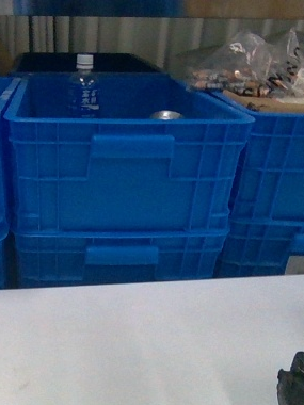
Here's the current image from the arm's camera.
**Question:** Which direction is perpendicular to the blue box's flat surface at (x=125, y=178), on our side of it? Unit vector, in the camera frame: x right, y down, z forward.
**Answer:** [0.22, 0.42, -0.88]

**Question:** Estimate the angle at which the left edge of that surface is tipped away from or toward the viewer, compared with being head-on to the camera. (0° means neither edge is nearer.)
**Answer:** 10 degrees toward the viewer

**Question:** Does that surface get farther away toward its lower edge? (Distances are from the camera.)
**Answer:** Yes

